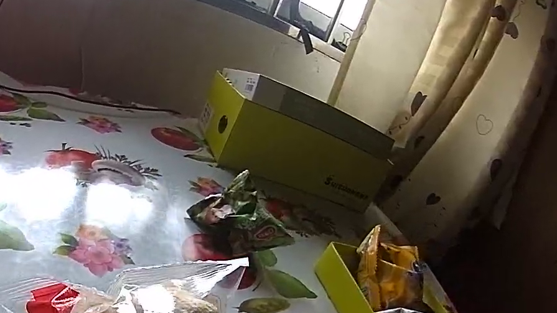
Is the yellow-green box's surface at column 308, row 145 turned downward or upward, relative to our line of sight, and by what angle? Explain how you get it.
Normal (right, down, forward): x=0.33, y=0.46, z=-0.82
Result: down by 28°
